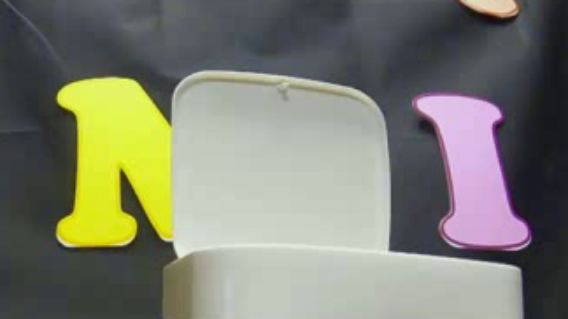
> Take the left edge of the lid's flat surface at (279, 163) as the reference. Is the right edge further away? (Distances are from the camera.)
yes
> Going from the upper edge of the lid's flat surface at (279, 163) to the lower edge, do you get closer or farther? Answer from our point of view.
closer
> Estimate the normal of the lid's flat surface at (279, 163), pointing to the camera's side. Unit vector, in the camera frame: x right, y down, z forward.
(0.25, -0.25, -0.94)
